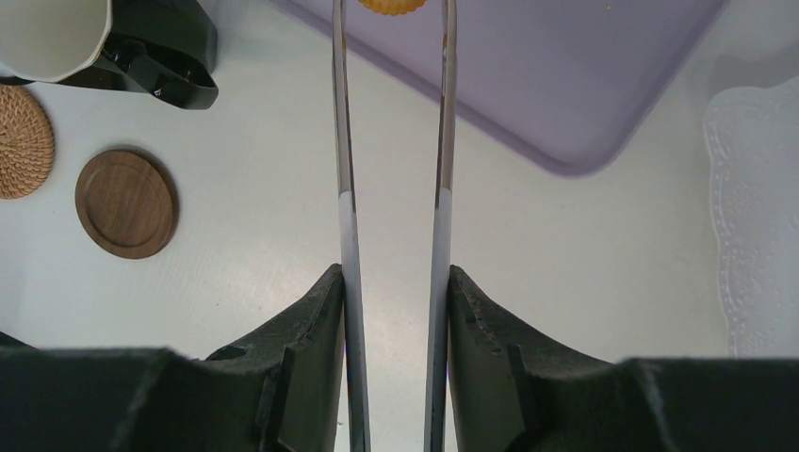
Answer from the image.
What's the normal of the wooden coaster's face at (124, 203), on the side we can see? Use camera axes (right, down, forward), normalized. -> [-0.15, 0.18, -0.97]
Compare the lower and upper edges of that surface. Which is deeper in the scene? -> Lower.
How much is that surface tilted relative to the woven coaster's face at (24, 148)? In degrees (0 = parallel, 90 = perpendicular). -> 1°.
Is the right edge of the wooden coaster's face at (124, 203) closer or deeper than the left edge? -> Closer.
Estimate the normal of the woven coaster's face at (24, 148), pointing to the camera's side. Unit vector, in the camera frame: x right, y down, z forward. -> [-0.14, 0.19, -0.97]
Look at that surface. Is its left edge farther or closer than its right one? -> Farther.
